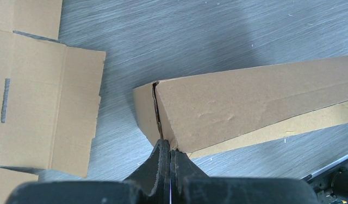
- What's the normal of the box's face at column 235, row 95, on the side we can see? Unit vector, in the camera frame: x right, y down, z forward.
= x=0.16, y=-0.61, z=-0.78
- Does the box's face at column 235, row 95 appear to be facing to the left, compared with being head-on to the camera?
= no
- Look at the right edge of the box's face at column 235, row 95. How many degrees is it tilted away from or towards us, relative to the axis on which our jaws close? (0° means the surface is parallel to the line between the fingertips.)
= away by 9 degrees
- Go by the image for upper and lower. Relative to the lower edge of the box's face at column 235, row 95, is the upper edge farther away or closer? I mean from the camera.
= farther away
